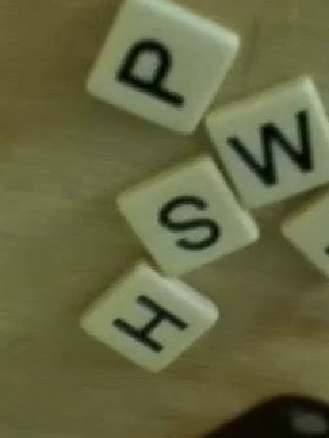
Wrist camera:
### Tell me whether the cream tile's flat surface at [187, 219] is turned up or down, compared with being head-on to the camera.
Down

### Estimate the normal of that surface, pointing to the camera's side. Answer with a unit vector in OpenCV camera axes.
x=-0.03, y=0.53, z=-0.85

